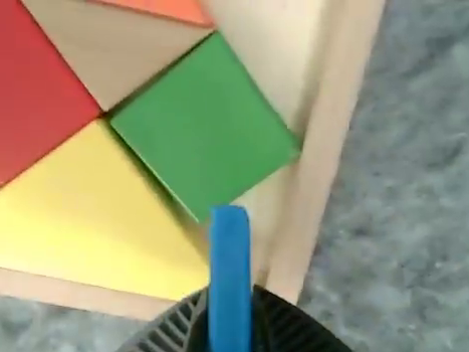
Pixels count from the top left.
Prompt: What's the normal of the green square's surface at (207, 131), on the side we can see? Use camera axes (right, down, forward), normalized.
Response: (-0.08, 0.25, -0.96)

